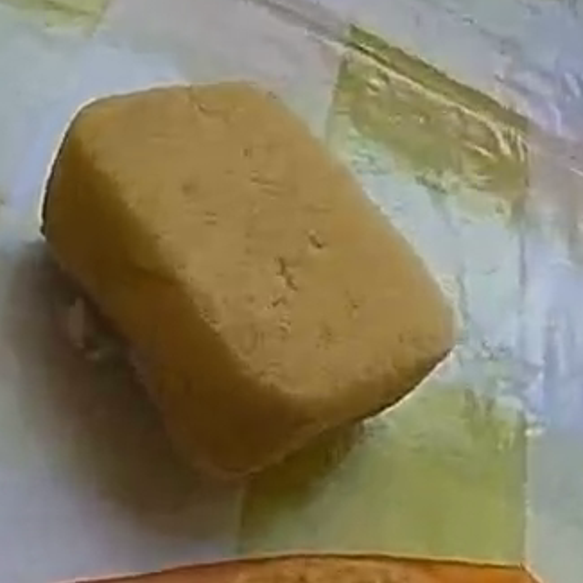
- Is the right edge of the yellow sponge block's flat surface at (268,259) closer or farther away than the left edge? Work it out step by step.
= Normal (right, down, forward): [0.44, -0.60, -0.67]
Result: farther away
